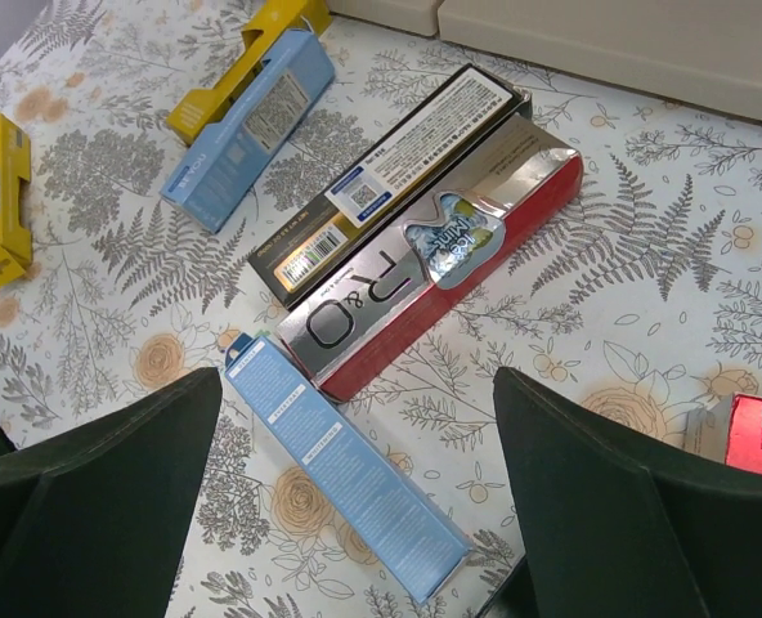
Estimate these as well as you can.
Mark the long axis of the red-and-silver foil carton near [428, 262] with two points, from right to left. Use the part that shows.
[562, 137] and [306, 375]

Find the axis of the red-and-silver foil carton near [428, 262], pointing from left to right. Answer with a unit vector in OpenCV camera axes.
x=0.73, y=-0.68, z=0.04

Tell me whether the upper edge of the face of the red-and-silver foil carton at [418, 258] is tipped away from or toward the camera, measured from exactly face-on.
Away from the camera.

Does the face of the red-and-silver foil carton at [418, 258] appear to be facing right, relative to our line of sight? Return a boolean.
False

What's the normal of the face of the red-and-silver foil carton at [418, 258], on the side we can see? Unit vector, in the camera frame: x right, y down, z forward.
x=-0.26, y=-0.34, z=-0.90

